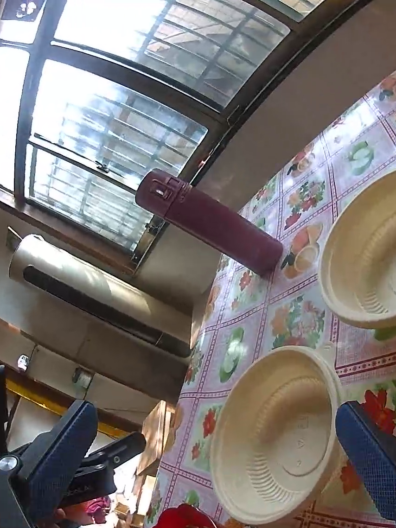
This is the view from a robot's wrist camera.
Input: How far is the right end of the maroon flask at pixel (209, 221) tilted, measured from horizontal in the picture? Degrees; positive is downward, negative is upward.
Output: 32
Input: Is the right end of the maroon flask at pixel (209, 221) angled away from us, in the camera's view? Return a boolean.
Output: True
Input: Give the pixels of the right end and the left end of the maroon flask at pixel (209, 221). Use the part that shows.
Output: (276, 265) and (141, 181)
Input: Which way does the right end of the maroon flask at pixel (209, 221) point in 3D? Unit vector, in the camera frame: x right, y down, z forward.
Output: [0.84, 0.49, 0.22]
